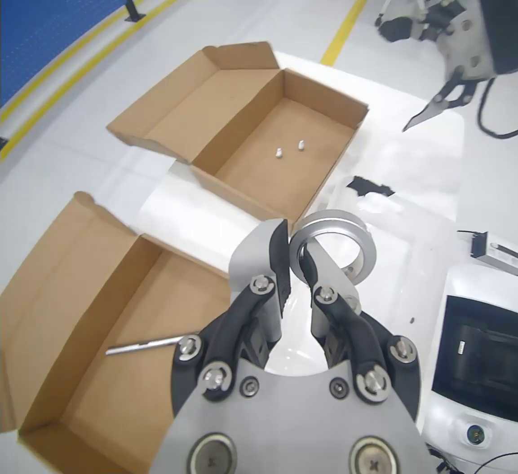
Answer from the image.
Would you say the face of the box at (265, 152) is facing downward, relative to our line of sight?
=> No.
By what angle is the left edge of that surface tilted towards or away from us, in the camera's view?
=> Away by 1 degree.
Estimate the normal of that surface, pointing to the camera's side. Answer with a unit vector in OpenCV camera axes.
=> (-0.05, -0.32, -0.95)
